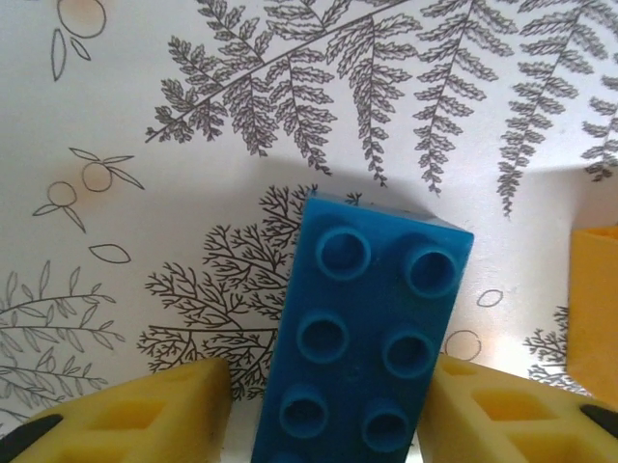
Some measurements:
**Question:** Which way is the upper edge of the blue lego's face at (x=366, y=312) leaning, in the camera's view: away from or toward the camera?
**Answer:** Toward

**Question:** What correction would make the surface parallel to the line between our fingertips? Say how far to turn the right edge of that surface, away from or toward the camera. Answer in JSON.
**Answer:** {"turn": "toward", "degrees": 1}

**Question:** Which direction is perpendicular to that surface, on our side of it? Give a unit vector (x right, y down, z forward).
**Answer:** [0.00, 0.20, -0.98]

